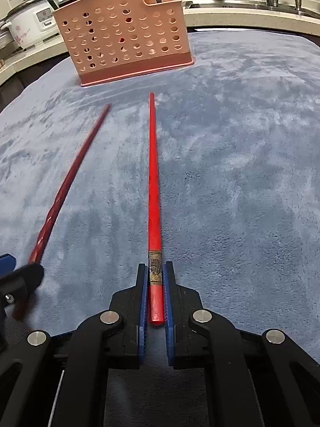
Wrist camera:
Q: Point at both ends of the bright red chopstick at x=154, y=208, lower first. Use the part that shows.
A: x=156, y=325 and x=151, y=92
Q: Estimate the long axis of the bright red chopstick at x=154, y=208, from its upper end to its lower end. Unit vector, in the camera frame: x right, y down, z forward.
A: (0.03, 0.79, -0.62)
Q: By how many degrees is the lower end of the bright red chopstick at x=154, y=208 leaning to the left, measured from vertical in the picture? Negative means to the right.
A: -1
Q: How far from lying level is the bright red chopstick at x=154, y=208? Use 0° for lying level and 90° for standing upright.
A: 4 degrees
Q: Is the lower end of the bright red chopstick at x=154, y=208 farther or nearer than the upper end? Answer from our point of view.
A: nearer
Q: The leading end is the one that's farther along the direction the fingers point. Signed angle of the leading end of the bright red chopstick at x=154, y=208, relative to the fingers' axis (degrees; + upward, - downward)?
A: 37
